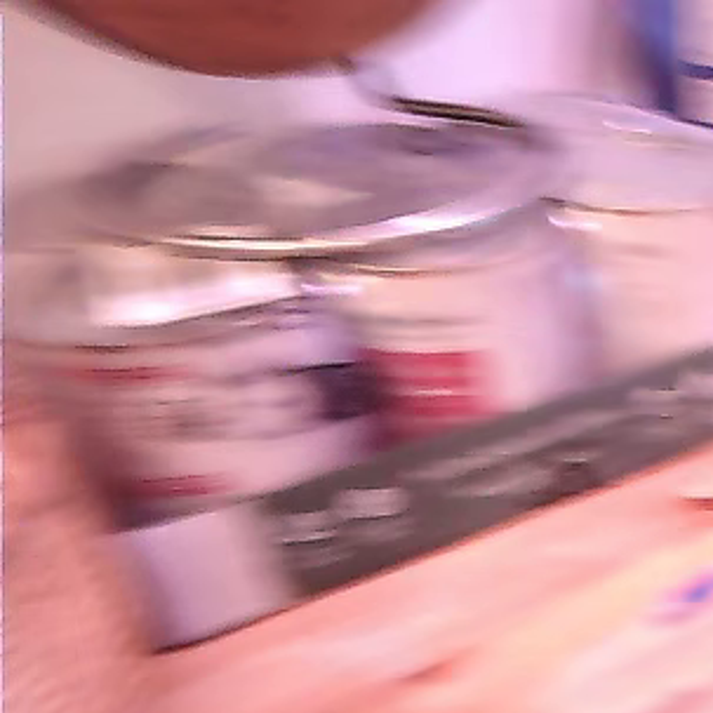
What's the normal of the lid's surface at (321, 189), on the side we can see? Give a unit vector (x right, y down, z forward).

[-0.20, -0.90, -0.38]

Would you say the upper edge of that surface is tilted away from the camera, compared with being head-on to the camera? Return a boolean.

True

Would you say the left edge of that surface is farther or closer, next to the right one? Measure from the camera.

Farther

